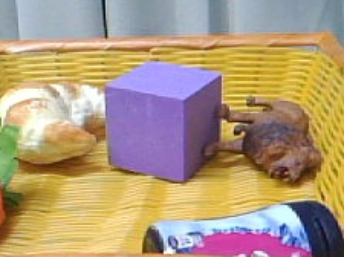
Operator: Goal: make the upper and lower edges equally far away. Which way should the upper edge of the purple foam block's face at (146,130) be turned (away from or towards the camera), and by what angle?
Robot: turn it 26° away from the camera
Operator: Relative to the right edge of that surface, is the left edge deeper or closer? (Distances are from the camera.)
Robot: deeper
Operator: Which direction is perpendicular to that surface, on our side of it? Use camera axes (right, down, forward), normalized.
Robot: (-0.46, 0.39, -0.80)
